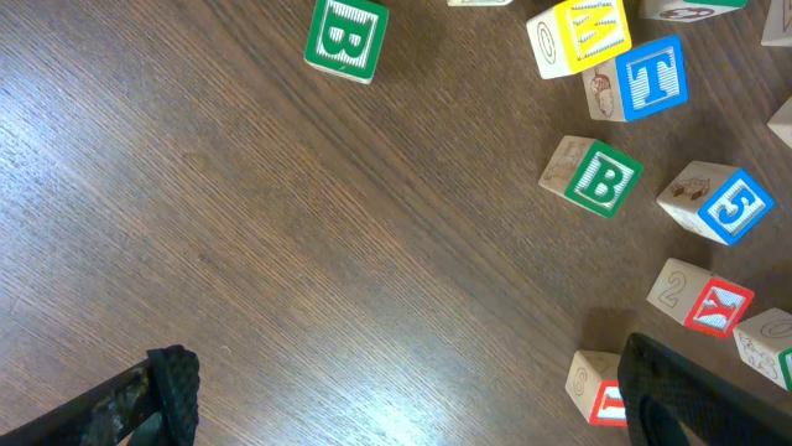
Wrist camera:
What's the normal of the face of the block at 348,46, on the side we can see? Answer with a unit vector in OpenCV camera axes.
x=0.06, y=0.28, z=-0.96
